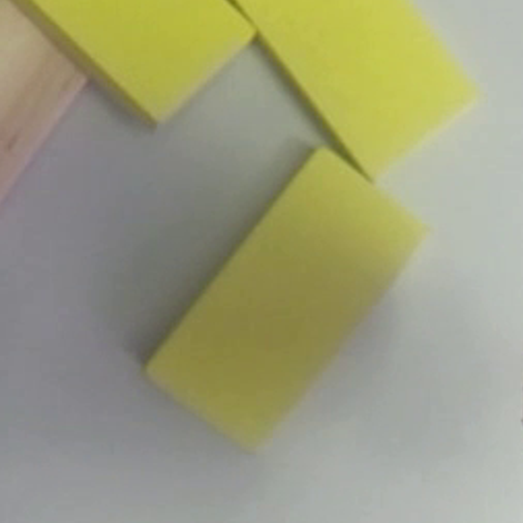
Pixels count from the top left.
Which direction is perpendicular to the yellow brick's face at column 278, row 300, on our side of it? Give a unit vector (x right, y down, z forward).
x=0.08, y=0.08, z=-0.99
